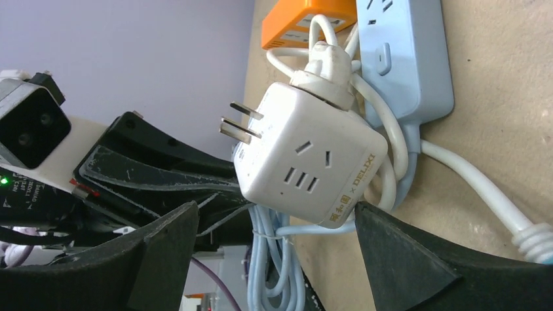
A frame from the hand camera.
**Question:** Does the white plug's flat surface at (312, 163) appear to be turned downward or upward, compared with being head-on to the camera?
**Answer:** Down

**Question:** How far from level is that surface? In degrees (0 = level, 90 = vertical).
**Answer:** 78°

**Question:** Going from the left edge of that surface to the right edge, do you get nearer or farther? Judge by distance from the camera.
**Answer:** Farther

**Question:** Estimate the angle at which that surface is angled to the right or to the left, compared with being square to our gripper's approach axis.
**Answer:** Right by 6°

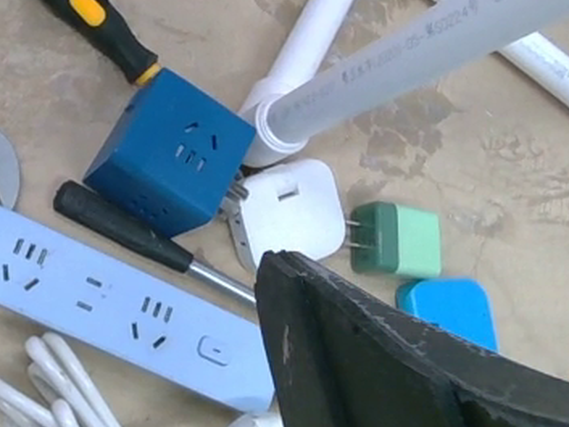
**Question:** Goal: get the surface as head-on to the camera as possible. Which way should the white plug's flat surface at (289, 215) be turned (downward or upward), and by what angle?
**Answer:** Turn it up by 2°

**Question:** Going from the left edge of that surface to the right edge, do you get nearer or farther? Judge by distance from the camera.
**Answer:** Farther

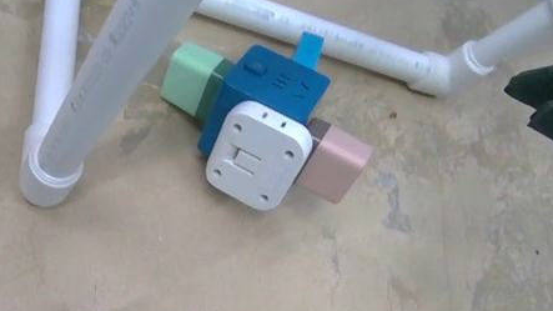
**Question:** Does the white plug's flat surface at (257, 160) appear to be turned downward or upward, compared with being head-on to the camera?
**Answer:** Down

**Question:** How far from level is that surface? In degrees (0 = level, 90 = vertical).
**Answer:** 78°

